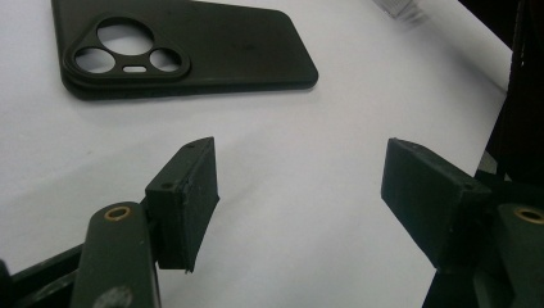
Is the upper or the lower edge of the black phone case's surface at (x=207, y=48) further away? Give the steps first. Normal (right, down, forward): x=0.39, y=-0.44, z=-0.81
Result: the upper edge
